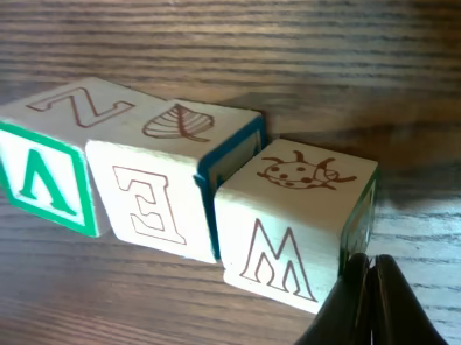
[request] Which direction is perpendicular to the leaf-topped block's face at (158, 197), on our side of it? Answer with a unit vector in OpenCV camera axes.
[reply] (-0.51, 0.49, -0.71)
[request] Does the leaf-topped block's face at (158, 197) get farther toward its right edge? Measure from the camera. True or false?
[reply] False.
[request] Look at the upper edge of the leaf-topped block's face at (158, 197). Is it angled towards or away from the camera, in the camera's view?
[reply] Towards.
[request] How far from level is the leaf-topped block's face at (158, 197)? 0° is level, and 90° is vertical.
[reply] 2 degrees.
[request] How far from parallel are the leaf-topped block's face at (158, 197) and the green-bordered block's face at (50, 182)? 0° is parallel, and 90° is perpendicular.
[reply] 2 degrees.
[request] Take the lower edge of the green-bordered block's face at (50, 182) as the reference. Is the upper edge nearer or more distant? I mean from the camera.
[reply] Nearer.
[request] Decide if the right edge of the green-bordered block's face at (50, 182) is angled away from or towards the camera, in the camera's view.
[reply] Towards.
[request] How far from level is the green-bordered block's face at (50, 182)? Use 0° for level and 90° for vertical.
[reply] 2 degrees.
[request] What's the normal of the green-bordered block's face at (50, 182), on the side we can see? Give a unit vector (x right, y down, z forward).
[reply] (-0.55, 0.47, -0.69)
